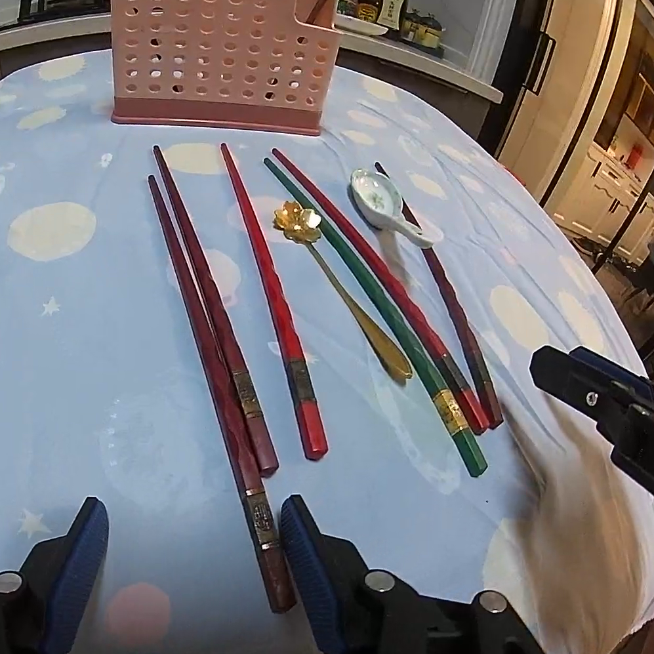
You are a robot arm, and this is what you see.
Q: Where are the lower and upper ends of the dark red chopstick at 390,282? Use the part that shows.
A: 483,432 and 273,149
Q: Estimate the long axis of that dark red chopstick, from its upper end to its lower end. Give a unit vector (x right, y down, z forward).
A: [0.44, 0.75, -0.49]
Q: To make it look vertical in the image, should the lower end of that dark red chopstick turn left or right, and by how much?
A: turn it left by 37°
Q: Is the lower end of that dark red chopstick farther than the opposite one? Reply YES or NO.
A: NO
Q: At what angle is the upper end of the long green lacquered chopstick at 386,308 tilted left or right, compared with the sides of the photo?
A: left by 34°
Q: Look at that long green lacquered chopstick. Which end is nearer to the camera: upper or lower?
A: the lower end
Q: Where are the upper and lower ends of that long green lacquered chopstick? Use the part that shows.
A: 265,159 and 481,474
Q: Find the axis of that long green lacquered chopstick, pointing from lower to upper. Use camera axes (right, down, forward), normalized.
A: [-0.44, -0.75, 0.50]
